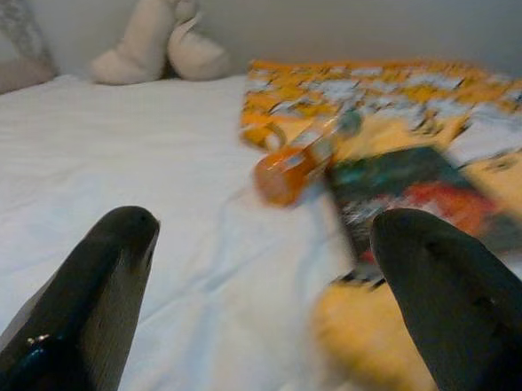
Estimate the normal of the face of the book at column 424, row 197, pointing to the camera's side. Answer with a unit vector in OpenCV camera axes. x=-0.15, y=-0.86, z=-0.48
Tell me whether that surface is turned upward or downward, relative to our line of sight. up
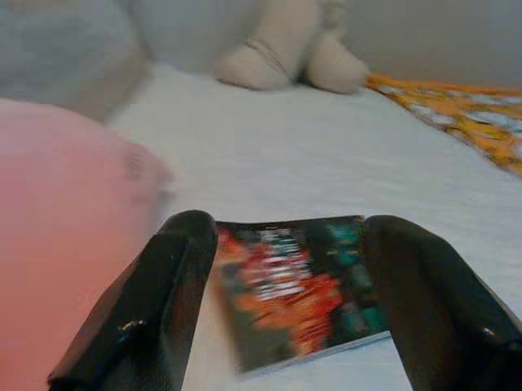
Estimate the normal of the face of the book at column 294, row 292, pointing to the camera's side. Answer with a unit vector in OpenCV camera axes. x=0.19, y=-0.81, z=-0.56
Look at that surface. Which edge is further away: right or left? right
